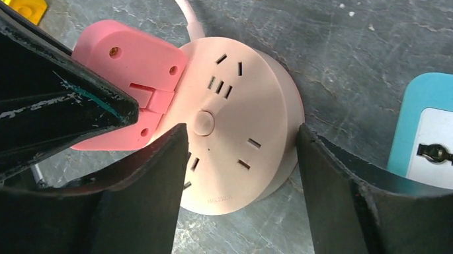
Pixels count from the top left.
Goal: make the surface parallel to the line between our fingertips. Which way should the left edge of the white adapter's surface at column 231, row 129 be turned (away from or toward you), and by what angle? Turn it toward me by 28°
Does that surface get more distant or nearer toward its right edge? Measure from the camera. Nearer
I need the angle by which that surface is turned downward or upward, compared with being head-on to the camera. Downward by 1°
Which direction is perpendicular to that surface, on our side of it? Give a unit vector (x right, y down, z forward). (-0.53, 0.00, -0.85)
